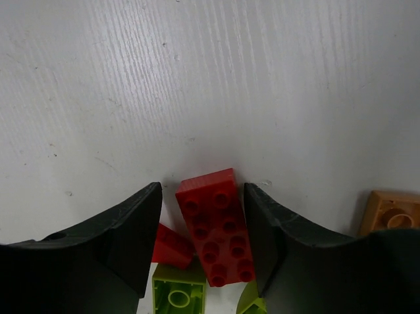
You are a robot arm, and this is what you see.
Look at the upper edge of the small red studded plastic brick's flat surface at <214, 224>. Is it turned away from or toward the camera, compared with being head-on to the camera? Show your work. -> Normal (right, down, forward): (-0.08, 0.27, -0.96)
Result: toward
